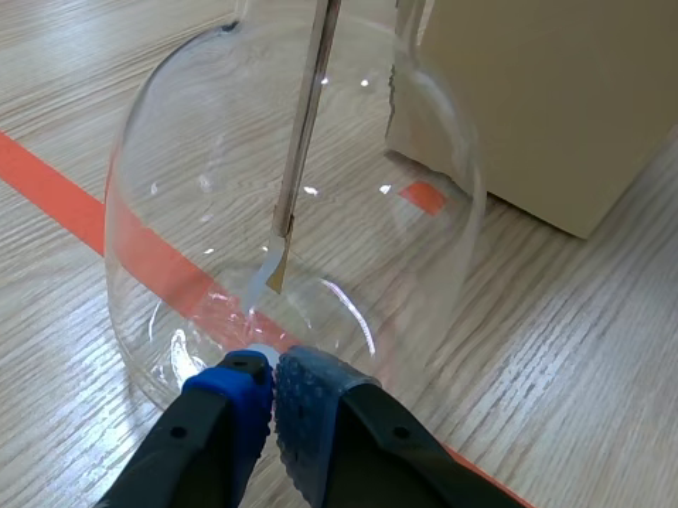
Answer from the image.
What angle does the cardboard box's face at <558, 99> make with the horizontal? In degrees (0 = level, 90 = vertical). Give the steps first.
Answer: Normal (right, down, forward): x=-0.55, y=0.46, z=-0.70
Up: x=0.18, y=-0.73, z=-0.66
Result: 89°
